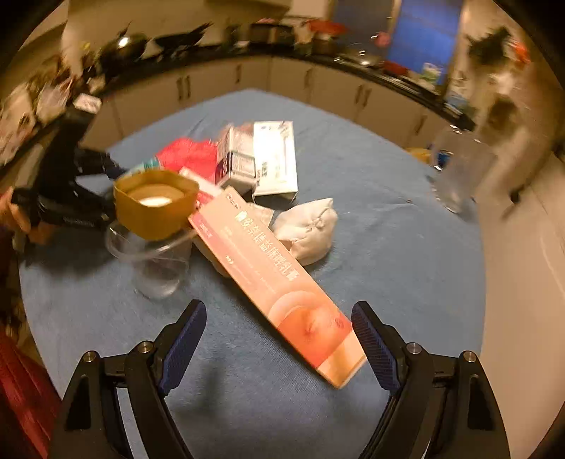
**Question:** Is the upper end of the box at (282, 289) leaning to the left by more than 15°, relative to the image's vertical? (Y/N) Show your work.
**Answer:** Ends: upper (211, 198); lower (356, 375)
Result: Y

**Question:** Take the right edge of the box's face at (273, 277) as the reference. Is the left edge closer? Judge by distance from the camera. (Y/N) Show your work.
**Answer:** Normal (right, down, forward): (0.19, -0.34, -0.92)
Result: Y

